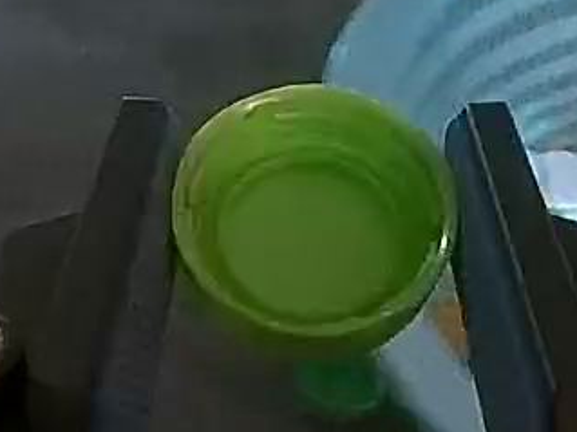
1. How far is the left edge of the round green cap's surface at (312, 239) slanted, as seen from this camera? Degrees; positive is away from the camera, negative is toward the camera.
-5
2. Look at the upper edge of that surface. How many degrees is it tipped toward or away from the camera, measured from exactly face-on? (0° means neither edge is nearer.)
5° away from the camera
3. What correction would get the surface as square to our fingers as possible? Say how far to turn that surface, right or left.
Turn it 5° left
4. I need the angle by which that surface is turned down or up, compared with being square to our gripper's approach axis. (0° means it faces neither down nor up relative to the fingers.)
41° up
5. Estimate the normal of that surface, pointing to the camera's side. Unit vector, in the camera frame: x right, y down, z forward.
[0.07, -0.11, -0.99]
